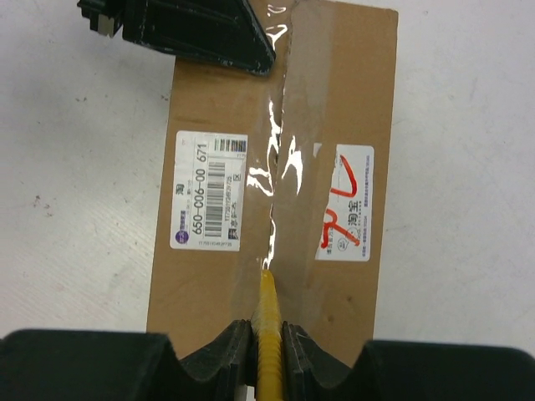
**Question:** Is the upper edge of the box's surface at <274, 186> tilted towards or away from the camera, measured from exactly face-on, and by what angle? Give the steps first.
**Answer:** Normal (right, down, forward): (0.09, 0.08, -0.99)
Result: 2° towards

